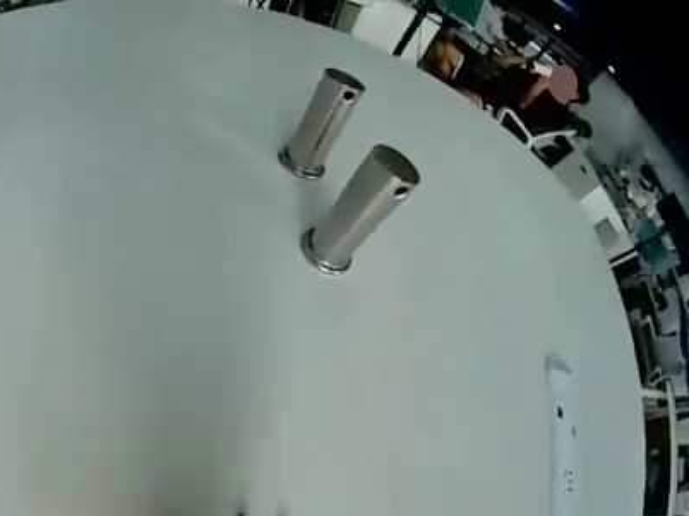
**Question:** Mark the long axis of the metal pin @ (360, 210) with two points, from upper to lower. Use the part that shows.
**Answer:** (402, 154) and (315, 266)

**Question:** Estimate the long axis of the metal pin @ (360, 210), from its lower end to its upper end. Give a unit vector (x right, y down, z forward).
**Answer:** x=0.49, y=-0.54, z=-0.69

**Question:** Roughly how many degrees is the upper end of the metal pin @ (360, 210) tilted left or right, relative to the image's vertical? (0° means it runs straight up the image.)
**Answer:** 38 degrees right

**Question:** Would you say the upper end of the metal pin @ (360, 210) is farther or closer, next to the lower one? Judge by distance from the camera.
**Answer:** closer

